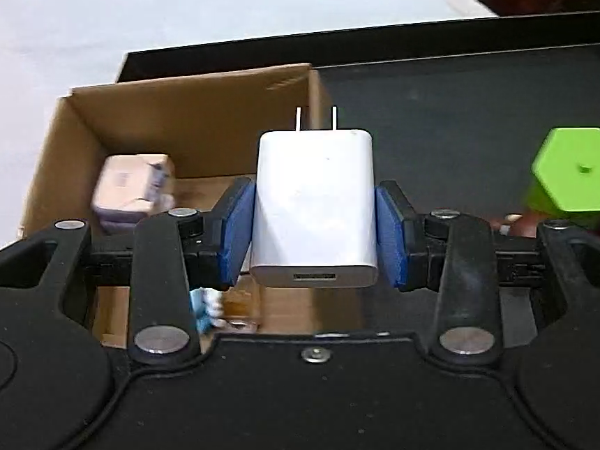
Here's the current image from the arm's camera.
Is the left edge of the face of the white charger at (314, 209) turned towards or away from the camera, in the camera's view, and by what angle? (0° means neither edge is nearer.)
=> 5° away from the camera
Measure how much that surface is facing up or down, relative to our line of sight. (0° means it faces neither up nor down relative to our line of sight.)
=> 18° up
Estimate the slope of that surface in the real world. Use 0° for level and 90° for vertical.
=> 10°
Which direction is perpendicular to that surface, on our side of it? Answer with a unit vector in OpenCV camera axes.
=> x=-0.11, y=-0.27, z=-0.96
